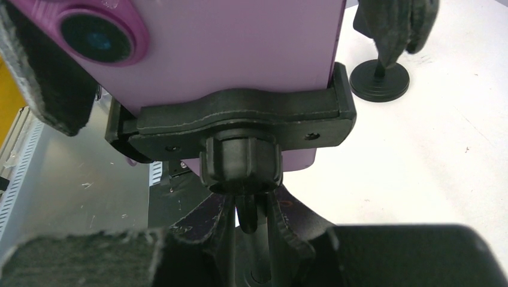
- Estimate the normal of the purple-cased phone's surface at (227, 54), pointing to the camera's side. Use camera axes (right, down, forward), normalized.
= (0.04, 0.85, -0.52)
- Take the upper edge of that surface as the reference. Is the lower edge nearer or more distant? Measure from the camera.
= more distant
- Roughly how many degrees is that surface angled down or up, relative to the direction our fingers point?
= 9° down
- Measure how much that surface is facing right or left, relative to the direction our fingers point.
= 2° right
